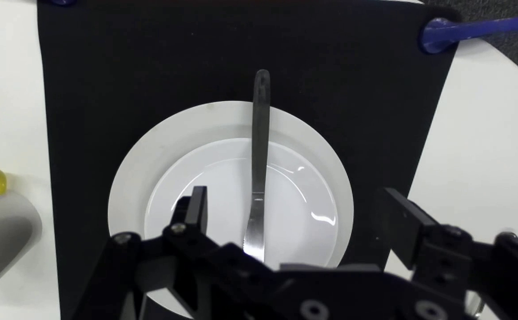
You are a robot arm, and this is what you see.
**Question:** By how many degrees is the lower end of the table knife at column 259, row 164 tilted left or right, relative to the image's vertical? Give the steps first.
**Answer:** Ends: lower column 254, row 258; upper column 264, row 69
Result: Left by 3 deg

